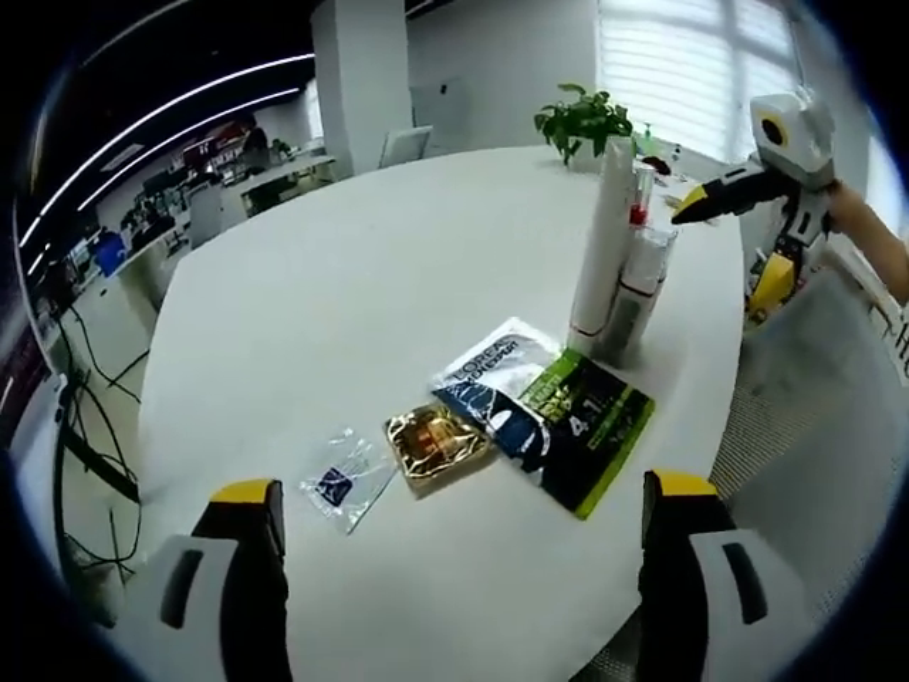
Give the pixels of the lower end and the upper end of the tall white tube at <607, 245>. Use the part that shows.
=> <577, 352> and <624, 137>
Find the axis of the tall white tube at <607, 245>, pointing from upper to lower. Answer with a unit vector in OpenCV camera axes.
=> [0.06, 0.72, 0.70]
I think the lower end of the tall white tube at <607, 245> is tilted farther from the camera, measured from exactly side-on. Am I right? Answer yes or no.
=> Yes.
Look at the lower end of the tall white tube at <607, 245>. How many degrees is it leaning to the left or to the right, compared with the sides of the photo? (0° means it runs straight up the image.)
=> Left by 12 degrees.
